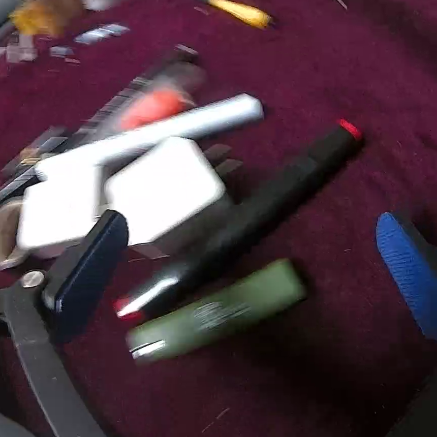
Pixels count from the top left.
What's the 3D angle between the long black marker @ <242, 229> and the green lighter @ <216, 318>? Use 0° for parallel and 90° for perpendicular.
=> 13 degrees
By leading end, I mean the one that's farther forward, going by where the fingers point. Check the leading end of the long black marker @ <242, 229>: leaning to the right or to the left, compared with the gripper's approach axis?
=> right
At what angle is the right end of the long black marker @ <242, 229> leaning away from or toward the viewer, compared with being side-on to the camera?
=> 1 degree toward
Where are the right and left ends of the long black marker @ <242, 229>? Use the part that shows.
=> <354, 125> and <123, 322>
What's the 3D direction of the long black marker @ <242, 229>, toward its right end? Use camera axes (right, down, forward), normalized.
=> (0.76, -0.65, -0.05)
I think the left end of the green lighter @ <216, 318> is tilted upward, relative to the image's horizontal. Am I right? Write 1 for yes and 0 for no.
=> 0
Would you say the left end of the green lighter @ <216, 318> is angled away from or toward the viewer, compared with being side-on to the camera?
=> away
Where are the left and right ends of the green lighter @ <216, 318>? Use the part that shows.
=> <130, 350> and <298, 276>
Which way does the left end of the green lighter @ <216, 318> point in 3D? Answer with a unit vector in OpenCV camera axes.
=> (-0.87, 0.48, 0.14)
